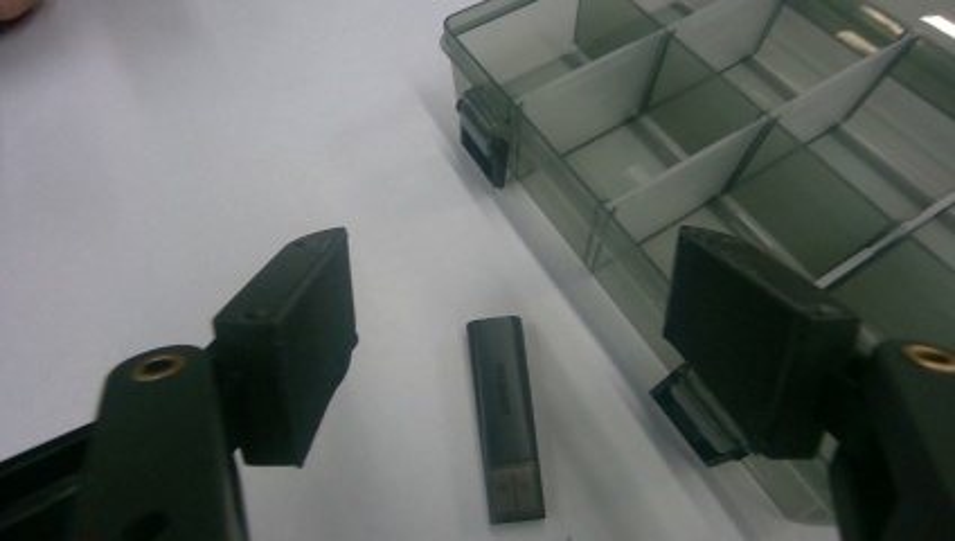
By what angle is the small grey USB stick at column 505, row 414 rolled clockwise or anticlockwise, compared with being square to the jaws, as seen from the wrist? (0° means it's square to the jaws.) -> 8 degrees anticlockwise
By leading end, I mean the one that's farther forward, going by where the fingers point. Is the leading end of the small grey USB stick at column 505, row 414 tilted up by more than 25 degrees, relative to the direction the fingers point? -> yes
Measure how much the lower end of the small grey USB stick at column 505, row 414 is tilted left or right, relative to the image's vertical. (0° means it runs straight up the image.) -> 7 degrees right
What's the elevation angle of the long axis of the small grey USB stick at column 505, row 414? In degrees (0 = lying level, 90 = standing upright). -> 4 degrees
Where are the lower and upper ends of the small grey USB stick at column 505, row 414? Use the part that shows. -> column 518, row 521 and column 493, row 318
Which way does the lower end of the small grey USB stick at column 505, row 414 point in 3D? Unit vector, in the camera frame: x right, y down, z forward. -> x=0.10, y=0.92, z=-0.39
